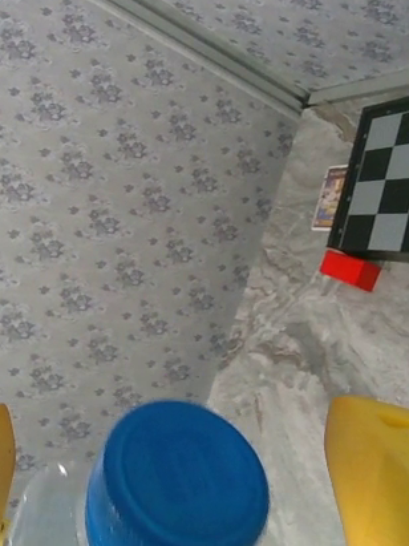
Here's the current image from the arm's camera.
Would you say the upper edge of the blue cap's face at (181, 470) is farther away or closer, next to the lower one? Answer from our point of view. Farther away.
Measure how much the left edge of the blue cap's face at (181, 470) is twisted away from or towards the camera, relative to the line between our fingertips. Towards by 4°.
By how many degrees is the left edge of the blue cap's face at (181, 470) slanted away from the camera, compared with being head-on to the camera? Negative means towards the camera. -5
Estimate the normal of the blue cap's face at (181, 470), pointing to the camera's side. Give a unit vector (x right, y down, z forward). x=0.10, y=-0.78, z=-0.62
